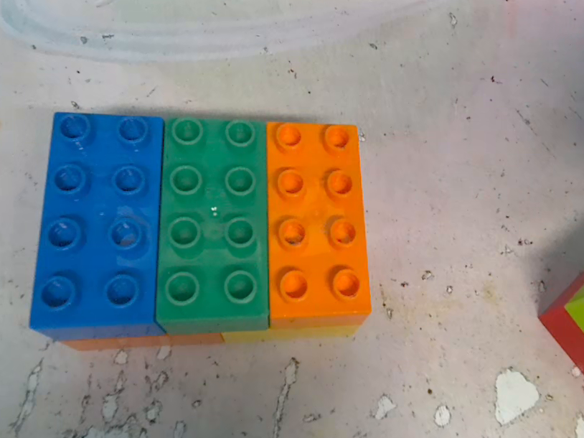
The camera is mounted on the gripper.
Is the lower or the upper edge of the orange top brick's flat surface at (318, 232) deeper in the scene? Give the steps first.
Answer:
Normal (right, down, forward): x=0.01, y=-0.36, z=-0.93
Result: upper
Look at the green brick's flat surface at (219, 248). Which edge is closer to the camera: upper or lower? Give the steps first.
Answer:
Normal (right, down, forward): x=0.02, y=-0.38, z=-0.93
Result: lower
